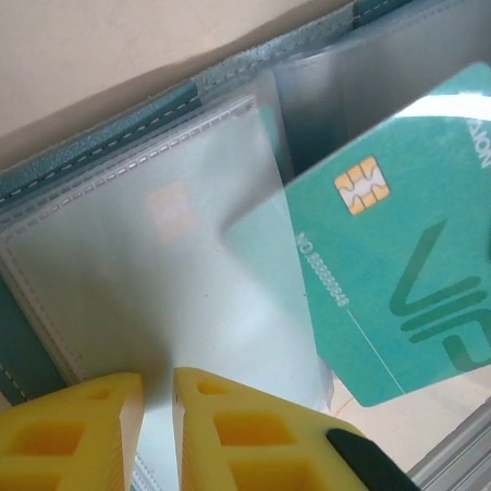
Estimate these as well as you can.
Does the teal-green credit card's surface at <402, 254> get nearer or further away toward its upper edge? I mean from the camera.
Nearer.
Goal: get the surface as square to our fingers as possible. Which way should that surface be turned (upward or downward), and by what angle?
Turn it up by 6°.
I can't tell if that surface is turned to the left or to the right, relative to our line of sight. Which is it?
Right.
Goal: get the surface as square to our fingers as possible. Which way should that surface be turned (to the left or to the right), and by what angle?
Turn it left by 2°.
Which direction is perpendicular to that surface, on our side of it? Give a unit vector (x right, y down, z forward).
[0.23, 0.55, -0.80]
